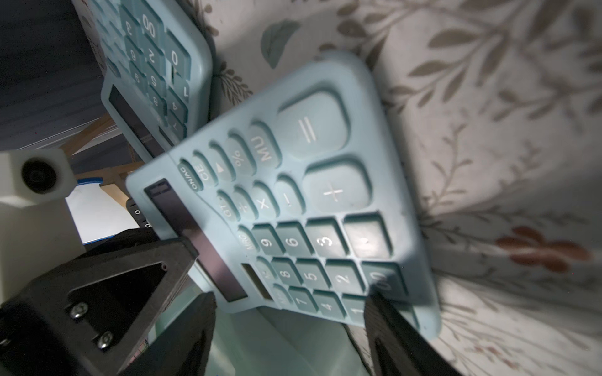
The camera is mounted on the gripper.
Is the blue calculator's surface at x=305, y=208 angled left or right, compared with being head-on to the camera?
left
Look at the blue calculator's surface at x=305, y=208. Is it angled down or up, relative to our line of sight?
down
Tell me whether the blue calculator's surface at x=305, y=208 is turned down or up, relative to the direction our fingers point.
down
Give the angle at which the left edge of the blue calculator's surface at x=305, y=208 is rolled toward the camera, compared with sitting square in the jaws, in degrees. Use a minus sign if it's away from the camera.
-27
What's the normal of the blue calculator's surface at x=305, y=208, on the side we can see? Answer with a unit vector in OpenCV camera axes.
x=-0.43, y=0.52, z=-0.74
